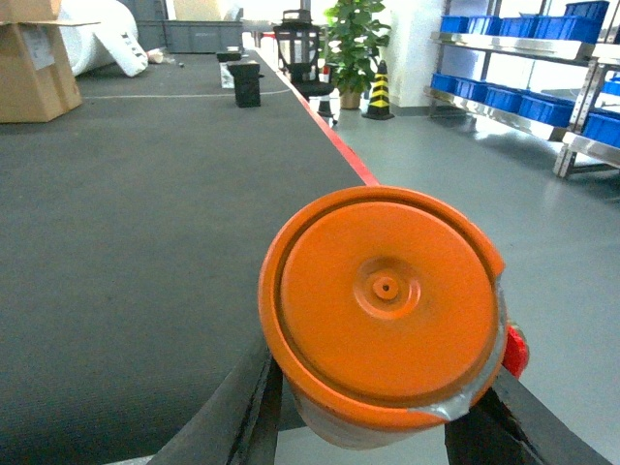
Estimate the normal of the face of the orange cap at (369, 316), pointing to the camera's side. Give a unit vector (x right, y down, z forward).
x=-0.06, y=-0.18, z=-0.98
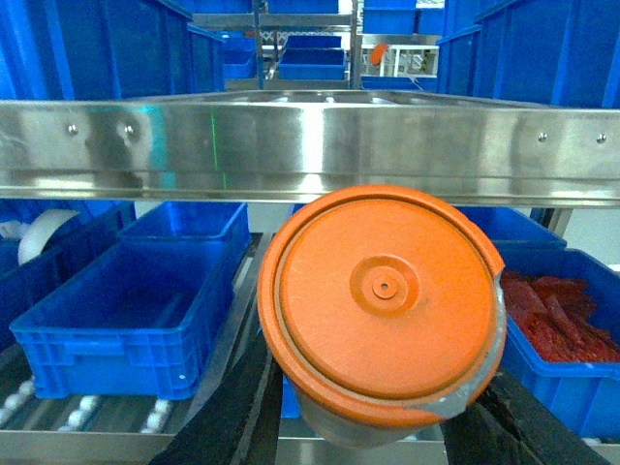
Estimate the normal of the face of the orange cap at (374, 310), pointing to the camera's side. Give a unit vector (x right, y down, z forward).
x=-0.01, y=-0.30, z=-0.95
